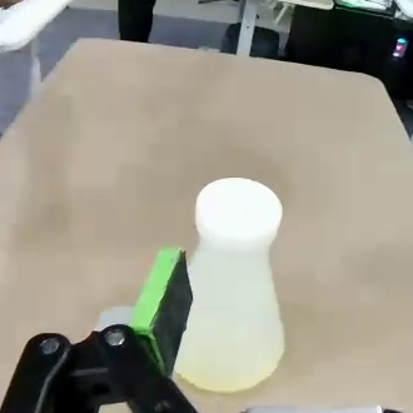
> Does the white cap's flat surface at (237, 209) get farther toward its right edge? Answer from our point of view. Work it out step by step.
Normal (right, down, forward): [0.07, -0.71, -0.70]
Result: Yes
